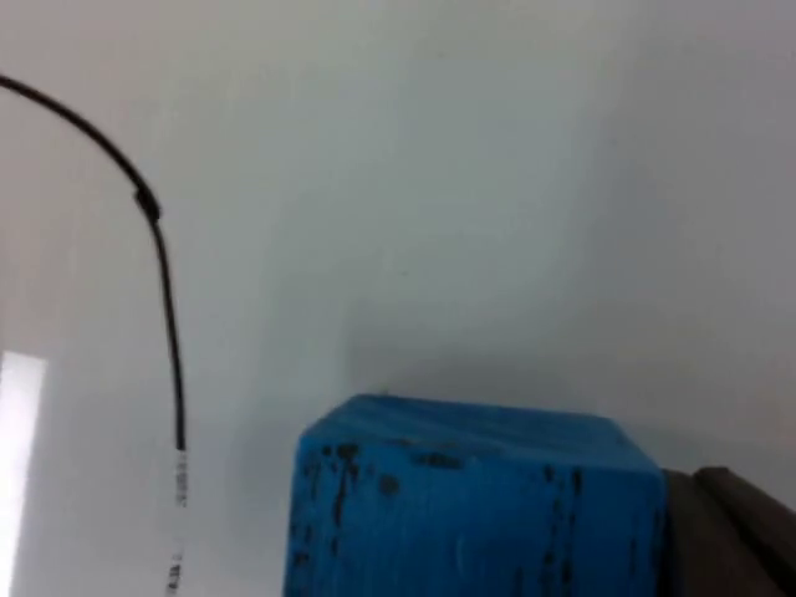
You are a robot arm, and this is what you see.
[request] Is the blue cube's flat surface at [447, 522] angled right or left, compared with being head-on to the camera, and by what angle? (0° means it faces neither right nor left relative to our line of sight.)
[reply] 5° left.
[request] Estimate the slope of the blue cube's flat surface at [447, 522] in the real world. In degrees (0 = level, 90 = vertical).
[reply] 4°.
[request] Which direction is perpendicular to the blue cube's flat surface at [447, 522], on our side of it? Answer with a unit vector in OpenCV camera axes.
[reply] (-0.14, -0.10, -0.98)
